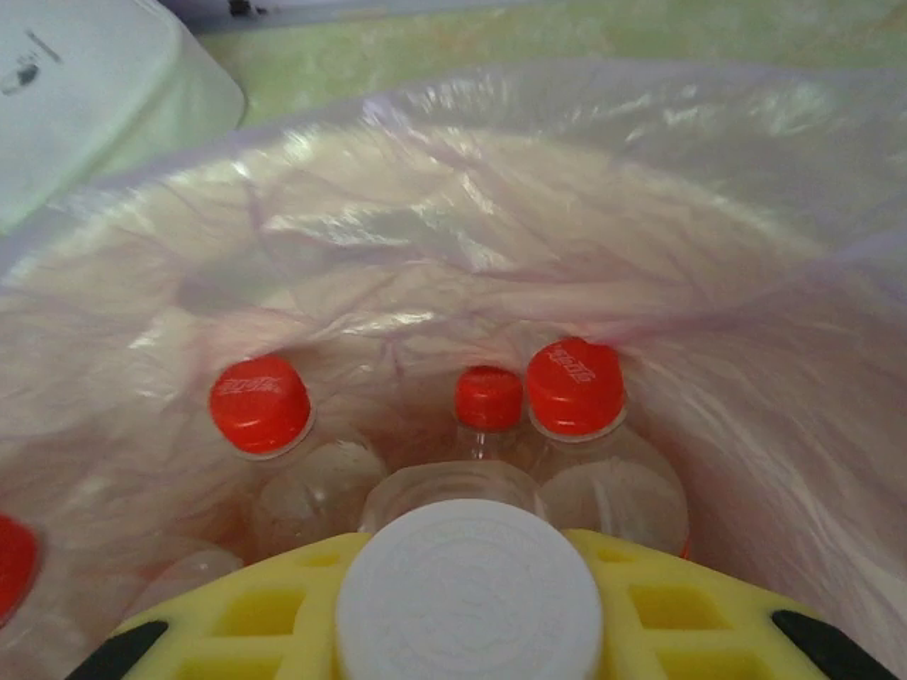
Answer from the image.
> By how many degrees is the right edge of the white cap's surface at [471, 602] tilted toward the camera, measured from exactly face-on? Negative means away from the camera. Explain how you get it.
Normal (right, down, forward): (-0.03, -0.80, -0.60)
Result: 0
